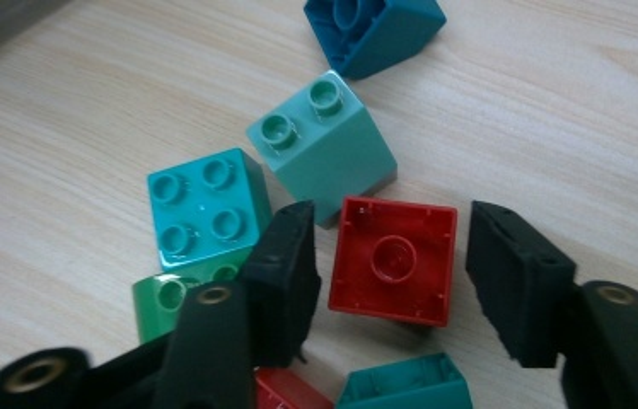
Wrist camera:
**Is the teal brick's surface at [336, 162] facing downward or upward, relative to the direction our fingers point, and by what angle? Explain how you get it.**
Normal (right, down, forward): [0.26, 0.47, -0.85]
Fingers: [0.10, -0.31, 0.95]
Result: 12° down

